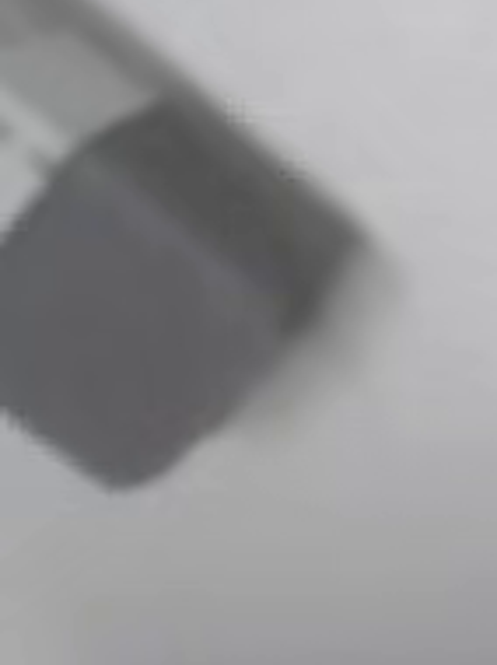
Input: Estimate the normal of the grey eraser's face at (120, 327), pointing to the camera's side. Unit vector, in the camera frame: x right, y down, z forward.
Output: [-0.35, 0.23, -0.91]
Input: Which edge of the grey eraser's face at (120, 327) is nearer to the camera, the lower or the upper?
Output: The upper edge
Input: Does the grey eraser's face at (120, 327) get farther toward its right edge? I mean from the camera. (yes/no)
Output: No
